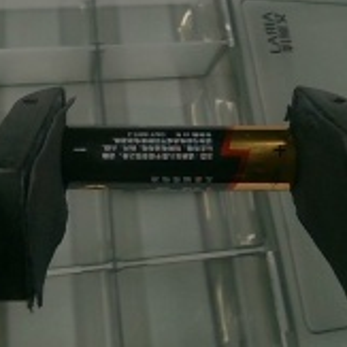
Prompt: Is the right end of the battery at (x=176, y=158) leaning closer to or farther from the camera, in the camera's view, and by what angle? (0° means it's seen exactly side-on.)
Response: farther from the camera by 3°

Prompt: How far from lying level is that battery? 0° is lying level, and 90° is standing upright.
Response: 8°

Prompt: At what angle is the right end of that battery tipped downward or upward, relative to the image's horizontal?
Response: 0°

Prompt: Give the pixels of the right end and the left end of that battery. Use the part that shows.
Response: (x=295, y=157) and (x=63, y=159)

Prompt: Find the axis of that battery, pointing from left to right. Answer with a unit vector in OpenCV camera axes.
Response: [1.00, -0.01, 0.05]

